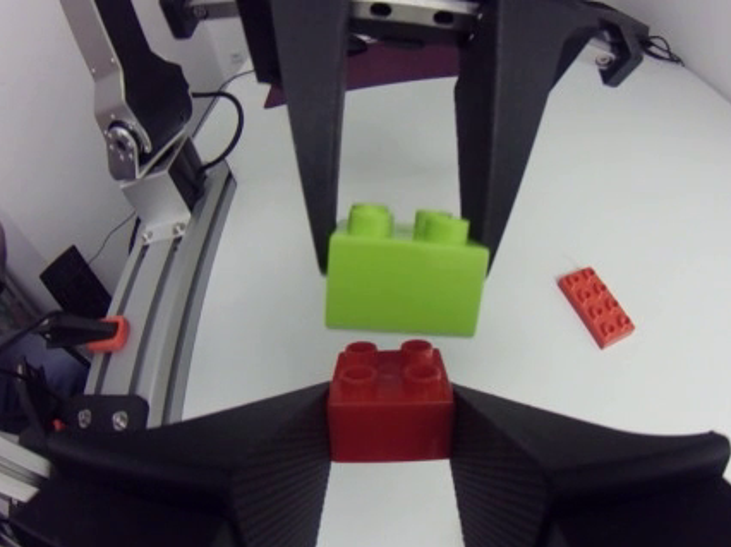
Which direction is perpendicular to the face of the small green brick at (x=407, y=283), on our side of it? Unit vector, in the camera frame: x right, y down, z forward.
x=-0.03, y=0.22, z=-0.98
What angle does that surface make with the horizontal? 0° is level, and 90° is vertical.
53 degrees.
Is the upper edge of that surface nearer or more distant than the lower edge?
Nearer.
